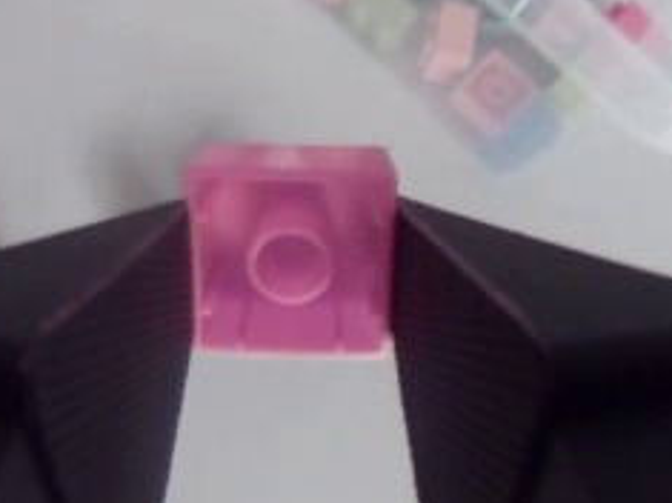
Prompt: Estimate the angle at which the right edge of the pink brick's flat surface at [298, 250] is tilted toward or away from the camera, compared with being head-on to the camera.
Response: toward by 3 degrees

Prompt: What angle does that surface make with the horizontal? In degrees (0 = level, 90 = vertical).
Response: 27 degrees

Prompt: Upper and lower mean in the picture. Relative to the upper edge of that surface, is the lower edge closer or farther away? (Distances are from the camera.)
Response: farther away

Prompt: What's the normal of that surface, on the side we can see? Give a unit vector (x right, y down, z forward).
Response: (0.00, 0.32, -0.95)

